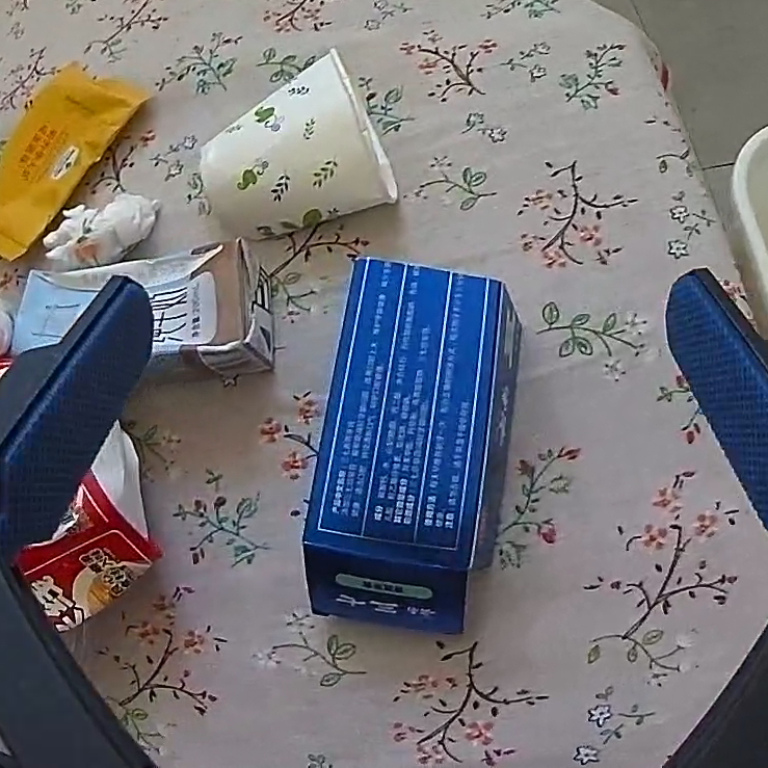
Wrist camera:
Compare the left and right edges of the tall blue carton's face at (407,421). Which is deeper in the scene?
Left
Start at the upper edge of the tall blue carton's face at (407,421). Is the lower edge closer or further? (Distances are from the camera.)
Closer
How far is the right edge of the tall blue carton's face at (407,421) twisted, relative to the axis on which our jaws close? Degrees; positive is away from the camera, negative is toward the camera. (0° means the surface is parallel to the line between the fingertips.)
-8
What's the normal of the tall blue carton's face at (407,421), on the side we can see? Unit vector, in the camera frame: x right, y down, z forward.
[-0.17, -0.24, -0.96]
